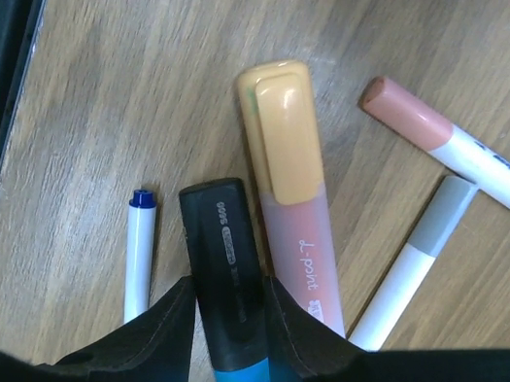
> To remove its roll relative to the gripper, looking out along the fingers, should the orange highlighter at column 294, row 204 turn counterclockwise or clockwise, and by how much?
turn it 15 degrees CW
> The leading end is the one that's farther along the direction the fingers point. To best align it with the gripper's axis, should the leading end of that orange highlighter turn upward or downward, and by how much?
turn it 63 degrees down
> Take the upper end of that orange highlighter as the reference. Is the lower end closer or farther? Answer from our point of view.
farther
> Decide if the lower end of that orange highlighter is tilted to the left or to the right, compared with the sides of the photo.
right
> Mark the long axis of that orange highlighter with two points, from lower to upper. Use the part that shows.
column 321, row 340 and column 265, row 63
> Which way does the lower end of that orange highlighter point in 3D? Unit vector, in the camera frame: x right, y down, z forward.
x=0.23, y=0.93, z=0.28
